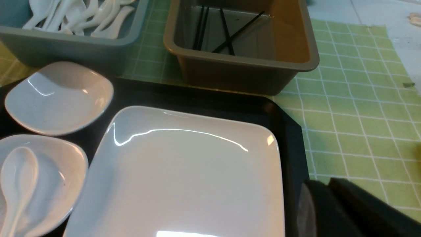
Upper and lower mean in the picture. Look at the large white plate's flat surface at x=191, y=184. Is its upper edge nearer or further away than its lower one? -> Further away
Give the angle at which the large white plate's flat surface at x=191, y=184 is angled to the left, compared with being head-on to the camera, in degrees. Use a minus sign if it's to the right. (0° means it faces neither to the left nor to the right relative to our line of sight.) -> 0
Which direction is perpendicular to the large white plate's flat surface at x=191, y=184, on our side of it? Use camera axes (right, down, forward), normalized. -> (0.06, -0.61, -0.79)
